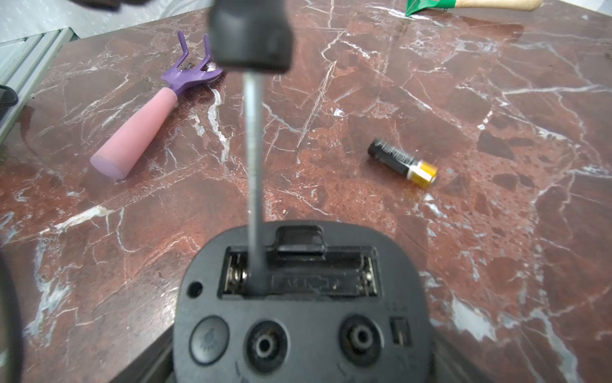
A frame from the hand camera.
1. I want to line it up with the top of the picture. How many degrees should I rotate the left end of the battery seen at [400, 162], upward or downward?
Turn it 30° down.
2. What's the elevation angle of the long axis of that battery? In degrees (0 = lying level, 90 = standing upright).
0°.
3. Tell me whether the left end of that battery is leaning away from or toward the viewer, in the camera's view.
Away.
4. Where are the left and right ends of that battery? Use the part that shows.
[370, 144] and [434, 181]
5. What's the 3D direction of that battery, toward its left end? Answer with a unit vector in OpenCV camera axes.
x=-0.72, y=-0.54, z=0.43
